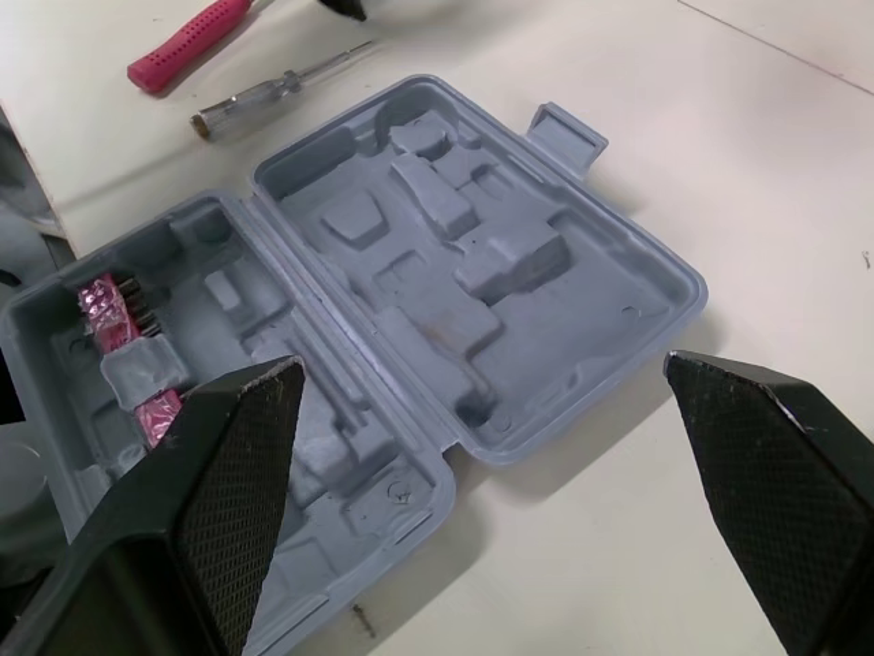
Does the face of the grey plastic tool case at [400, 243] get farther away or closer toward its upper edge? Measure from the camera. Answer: Farther away.
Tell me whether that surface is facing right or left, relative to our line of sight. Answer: Left.
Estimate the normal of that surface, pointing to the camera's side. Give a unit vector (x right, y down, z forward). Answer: [-0.13, -0.52, -0.84]
